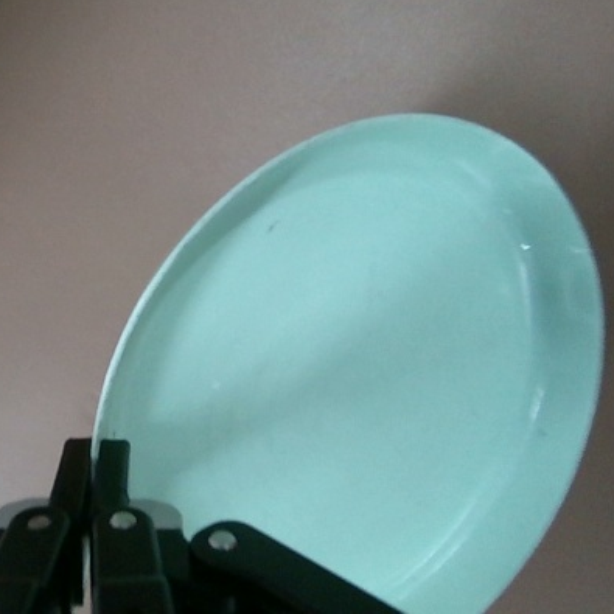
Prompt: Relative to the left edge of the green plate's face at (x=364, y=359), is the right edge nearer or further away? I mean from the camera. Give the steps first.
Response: Normal (right, down, forward): x=0.50, y=0.29, z=-0.81
Result: further away

